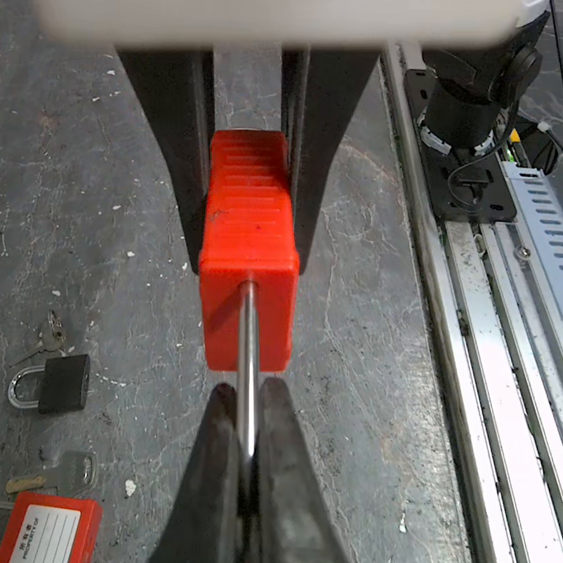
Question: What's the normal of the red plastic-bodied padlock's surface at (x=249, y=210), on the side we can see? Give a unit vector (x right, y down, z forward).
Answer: [0.07, -0.63, -0.77]

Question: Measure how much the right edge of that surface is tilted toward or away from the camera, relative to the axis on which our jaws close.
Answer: 1° away

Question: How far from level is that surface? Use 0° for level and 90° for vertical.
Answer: 9°

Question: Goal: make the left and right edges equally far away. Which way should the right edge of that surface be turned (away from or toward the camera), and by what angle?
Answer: turn it 2° toward the camera

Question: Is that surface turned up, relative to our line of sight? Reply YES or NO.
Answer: YES

